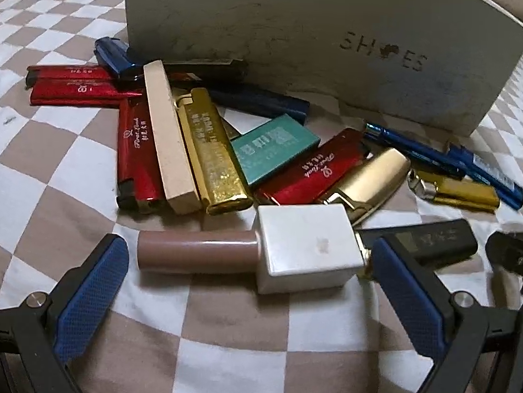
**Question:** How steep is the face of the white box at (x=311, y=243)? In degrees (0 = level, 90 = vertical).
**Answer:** 3 degrees

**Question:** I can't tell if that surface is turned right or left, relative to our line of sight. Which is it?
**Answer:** right

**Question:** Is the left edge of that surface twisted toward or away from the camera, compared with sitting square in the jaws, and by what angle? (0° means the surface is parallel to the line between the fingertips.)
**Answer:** toward by 7 degrees

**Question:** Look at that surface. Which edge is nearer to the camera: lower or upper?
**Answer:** lower

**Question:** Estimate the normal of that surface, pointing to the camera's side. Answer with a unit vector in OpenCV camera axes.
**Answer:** (0.17, -0.57, -0.81)

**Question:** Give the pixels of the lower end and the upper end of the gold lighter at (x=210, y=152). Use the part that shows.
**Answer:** (x=232, y=213) and (x=189, y=90)

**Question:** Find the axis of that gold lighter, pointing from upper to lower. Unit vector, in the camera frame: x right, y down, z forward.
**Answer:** (0.36, 0.81, -0.47)

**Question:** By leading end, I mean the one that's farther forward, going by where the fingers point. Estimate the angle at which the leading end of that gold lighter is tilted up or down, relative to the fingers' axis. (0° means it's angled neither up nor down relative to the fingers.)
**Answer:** up by 35 degrees

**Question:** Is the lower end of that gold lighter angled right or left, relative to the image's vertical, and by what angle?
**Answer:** right by 19 degrees

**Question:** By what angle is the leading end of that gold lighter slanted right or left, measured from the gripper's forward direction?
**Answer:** left by 23 degrees

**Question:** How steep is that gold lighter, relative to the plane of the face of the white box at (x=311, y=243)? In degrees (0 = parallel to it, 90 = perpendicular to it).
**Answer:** 1 degree

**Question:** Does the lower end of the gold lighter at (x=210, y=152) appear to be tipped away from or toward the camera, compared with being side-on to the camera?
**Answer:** toward

